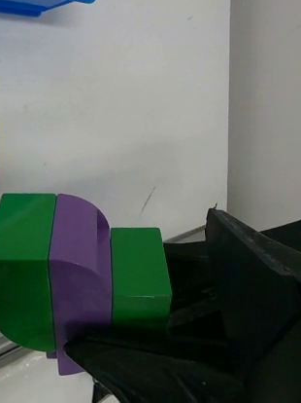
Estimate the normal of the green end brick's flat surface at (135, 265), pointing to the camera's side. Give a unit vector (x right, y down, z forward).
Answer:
(0.13, -0.75, -0.64)
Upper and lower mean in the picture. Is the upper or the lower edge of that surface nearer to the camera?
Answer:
Lower.
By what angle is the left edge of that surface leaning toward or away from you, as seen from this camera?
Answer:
Toward by 8 degrees.
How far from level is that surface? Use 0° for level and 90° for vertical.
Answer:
66 degrees.
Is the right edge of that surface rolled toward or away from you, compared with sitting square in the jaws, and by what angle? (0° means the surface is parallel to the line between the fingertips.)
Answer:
Away by 4 degrees.
